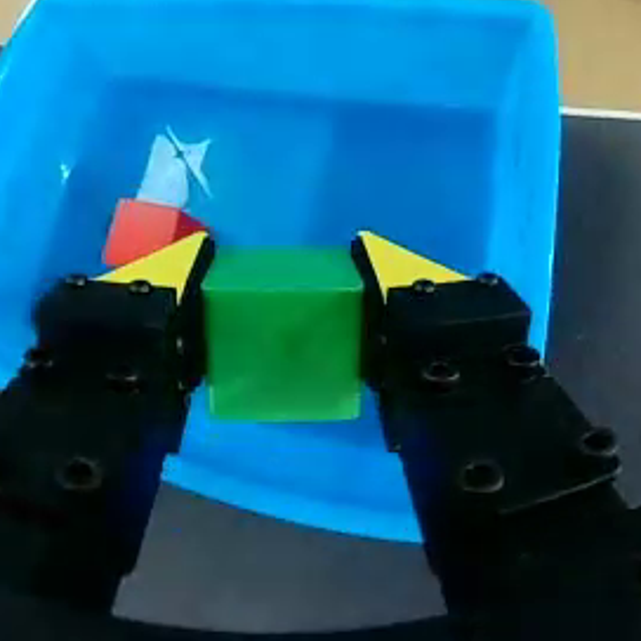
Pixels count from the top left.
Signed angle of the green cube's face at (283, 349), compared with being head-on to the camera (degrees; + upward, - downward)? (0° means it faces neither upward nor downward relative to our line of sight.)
-23
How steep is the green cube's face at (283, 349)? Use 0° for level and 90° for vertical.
28 deg
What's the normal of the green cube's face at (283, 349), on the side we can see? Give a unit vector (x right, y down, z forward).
[0.10, 0.34, -0.94]
